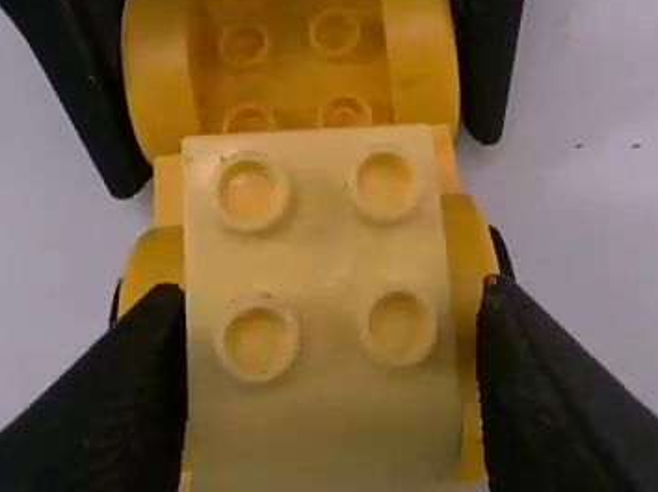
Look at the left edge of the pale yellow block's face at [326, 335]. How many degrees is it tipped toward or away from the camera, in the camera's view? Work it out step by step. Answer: Normal (right, down, forward): (0.05, 0.04, -1.00)
Result: Toward by 2°
